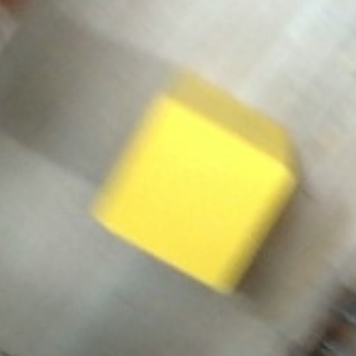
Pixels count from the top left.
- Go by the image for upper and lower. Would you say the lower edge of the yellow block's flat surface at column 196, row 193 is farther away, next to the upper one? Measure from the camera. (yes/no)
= Yes.
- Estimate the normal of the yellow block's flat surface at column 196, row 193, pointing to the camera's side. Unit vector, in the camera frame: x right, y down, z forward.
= [-0.10, 0.29, -0.95]
